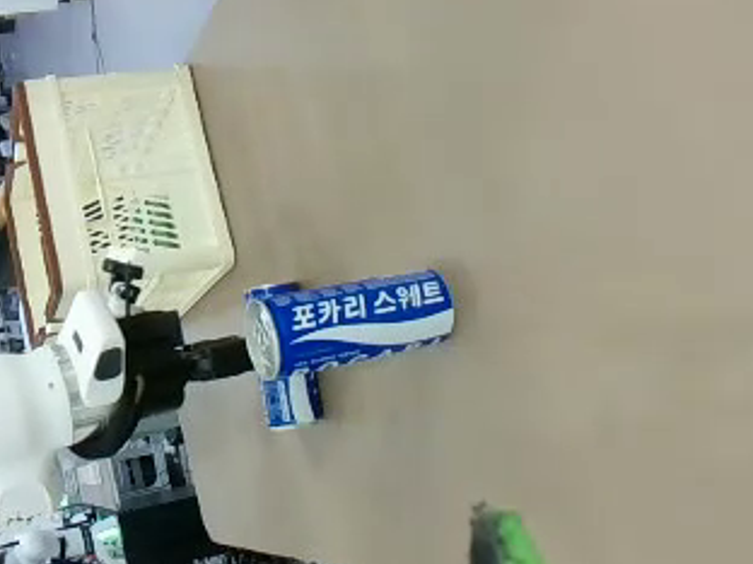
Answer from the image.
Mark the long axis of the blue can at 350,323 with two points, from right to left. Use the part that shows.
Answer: 454,307 and 246,339
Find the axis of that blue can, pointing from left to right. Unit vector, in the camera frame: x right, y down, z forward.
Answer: x=0.93, y=-0.13, z=0.34
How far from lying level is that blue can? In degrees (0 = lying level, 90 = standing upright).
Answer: 81°
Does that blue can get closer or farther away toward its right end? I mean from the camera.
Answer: farther away
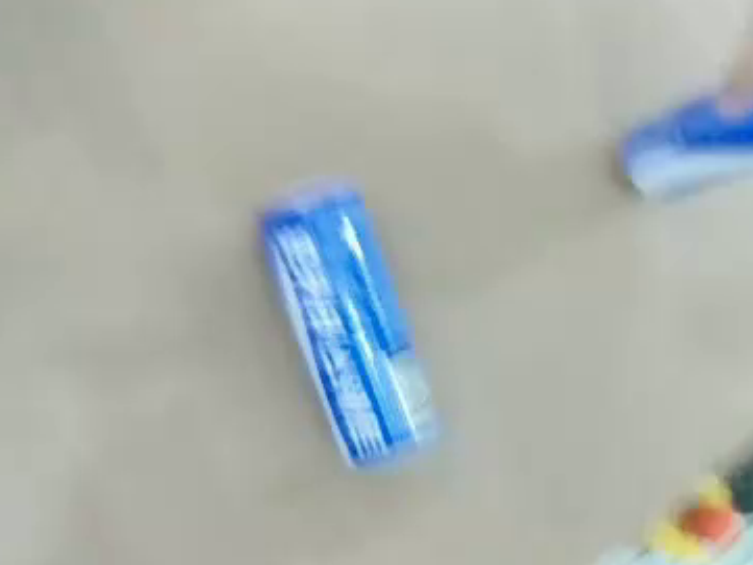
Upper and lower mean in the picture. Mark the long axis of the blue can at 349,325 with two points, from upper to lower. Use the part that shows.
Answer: 304,192 and 396,458
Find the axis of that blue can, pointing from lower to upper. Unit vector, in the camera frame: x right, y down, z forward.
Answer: x=-0.32, y=-0.95, z=0.01
